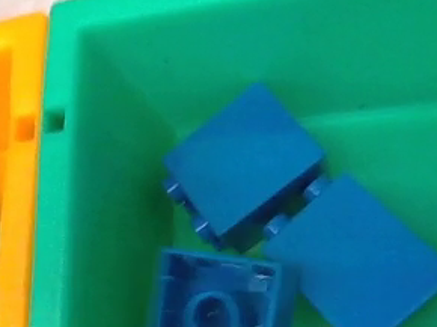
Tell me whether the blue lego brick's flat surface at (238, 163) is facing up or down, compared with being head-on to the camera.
up
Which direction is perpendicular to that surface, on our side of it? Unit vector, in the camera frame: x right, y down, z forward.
(-0.22, -0.28, -0.93)
